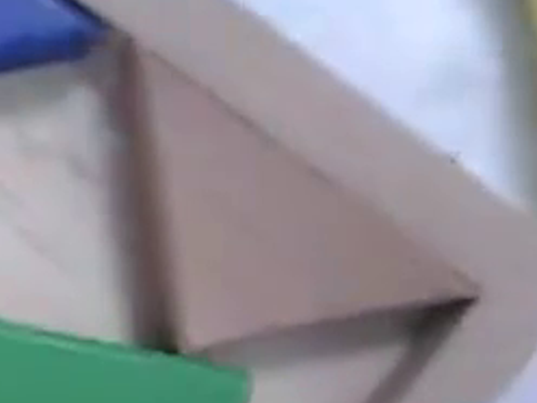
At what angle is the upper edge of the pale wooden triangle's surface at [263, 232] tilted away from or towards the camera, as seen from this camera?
away by 5°
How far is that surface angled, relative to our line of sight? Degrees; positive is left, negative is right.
-20
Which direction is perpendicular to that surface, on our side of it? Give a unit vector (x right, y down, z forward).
(0.35, -0.10, -0.93)
